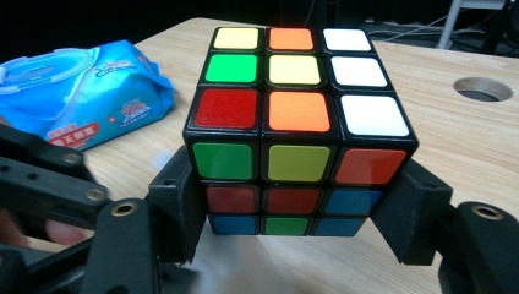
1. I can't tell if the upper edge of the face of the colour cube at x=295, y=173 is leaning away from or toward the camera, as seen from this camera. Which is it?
Toward the camera
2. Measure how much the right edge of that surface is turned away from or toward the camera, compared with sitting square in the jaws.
Toward the camera by 2 degrees
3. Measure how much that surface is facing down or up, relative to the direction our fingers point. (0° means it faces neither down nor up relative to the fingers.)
Down by 30 degrees
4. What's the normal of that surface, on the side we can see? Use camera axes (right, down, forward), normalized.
[-0.03, 0.74, -0.67]
